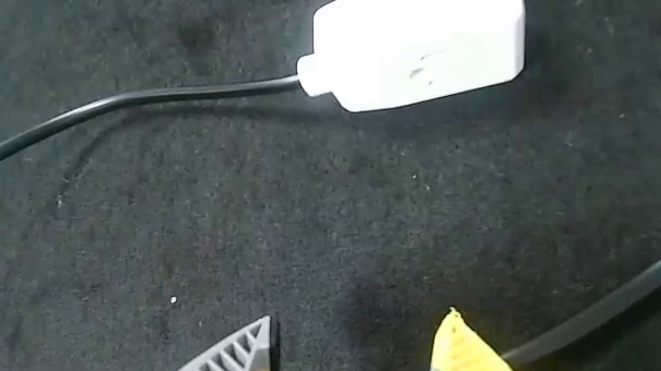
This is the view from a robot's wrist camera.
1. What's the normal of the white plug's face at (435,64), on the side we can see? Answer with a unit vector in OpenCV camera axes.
(0.08, 0.75, -0.66)
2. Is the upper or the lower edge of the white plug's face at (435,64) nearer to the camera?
the upper edge
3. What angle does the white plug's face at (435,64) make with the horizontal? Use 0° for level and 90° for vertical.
66 degrees
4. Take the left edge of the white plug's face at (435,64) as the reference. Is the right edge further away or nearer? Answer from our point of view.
further away
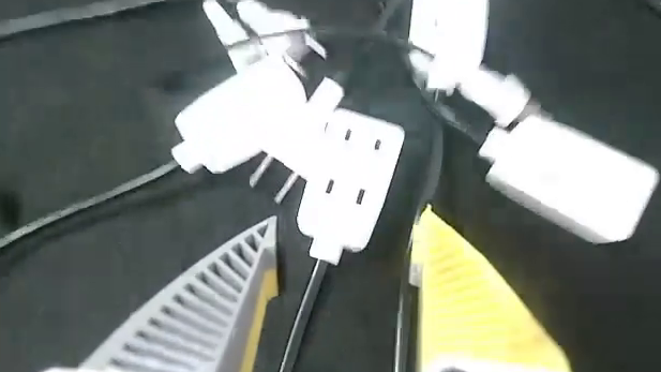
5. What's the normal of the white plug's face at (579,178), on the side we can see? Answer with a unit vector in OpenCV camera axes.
(-0.17, -0.33, -0.93)
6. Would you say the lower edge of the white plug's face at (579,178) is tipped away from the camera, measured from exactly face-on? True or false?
false
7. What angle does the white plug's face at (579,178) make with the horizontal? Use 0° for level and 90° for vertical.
11 degrees
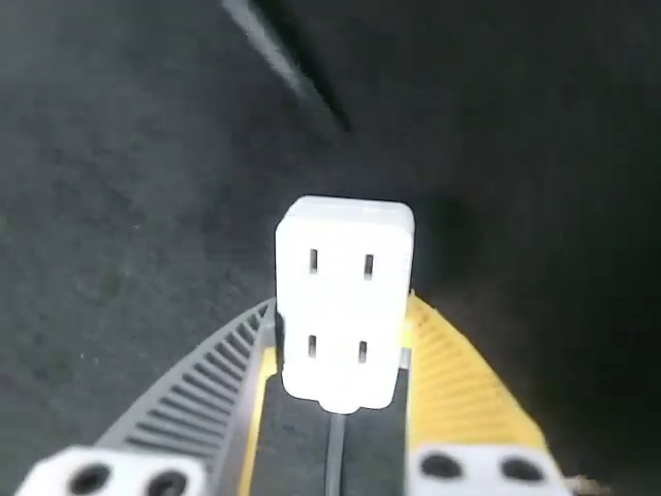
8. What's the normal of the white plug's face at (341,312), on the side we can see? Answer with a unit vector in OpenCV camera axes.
(-0.12, 0.36, -0.93)
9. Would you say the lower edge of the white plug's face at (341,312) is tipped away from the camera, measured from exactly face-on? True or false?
true
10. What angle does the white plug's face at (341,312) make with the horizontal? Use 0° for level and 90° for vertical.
4 degrees
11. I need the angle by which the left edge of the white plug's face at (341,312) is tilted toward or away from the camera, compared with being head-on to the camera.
away from the camera by 6 degrees
